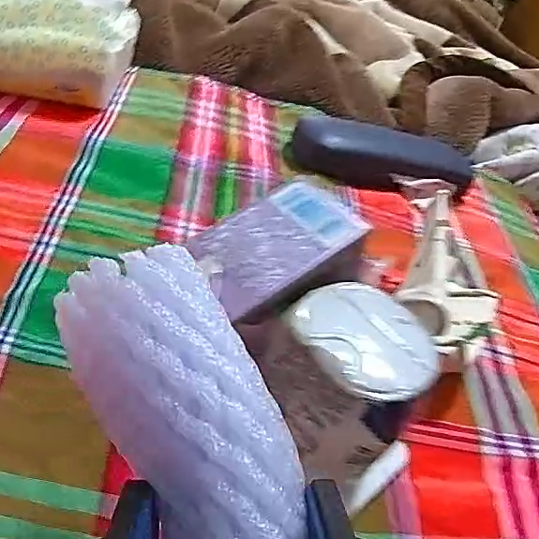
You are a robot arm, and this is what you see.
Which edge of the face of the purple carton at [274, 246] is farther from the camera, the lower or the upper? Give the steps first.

Normal (right, down, forward): x=-0.01, y=-0.62, z=-0.78
Result: Upper

